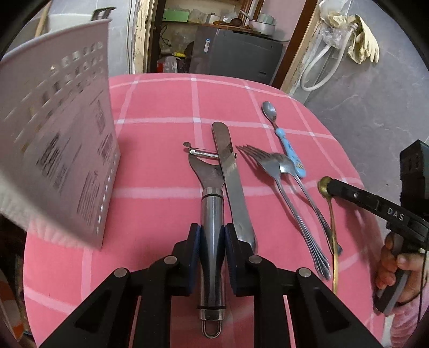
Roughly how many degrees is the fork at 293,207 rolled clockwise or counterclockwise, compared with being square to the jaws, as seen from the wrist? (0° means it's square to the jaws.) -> counterclockwise by 29°
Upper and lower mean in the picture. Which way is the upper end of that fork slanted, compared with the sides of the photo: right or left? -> left
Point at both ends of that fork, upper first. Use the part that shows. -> 249,137 and 326,280
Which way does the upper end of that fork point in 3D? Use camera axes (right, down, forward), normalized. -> x=-0.39, y=-0.80, z=0.45
